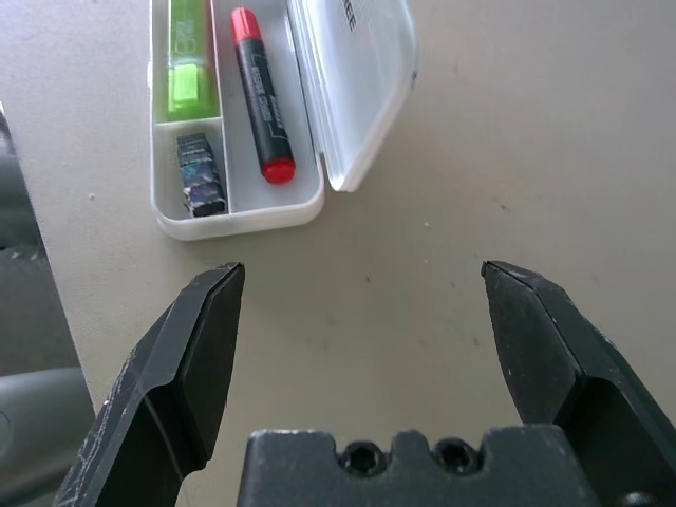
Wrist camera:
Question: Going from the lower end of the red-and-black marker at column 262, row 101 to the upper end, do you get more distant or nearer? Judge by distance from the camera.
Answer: more distant

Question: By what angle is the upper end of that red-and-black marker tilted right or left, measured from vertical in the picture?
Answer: left by 13°

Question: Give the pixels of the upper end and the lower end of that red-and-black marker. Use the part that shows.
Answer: column 241, row 7 and column 281, row 183

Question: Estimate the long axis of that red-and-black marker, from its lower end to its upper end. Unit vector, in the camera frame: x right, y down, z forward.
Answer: x=-0.24, y=-0.90, z=0.36

